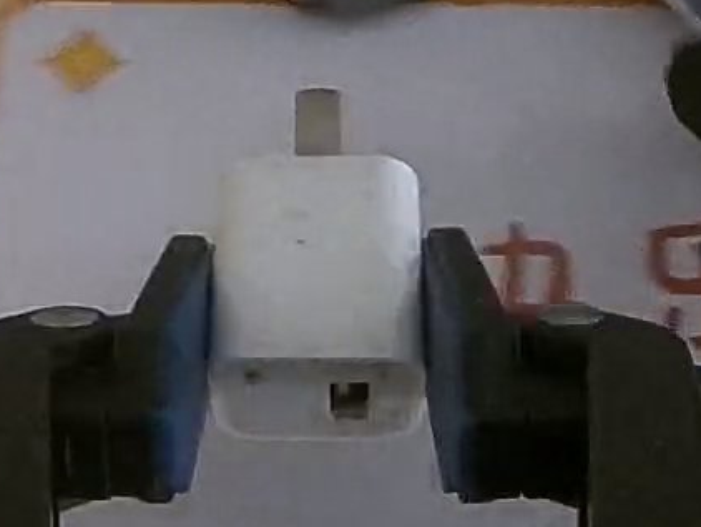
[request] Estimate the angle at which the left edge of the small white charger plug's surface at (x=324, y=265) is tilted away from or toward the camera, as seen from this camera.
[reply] Away by 1 degree.
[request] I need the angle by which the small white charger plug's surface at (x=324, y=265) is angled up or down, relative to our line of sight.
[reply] Up by 31 degrees.
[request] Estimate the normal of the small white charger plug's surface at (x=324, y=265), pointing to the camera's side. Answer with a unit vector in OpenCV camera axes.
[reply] x=-0.01, y=-0.51, z=-0.86
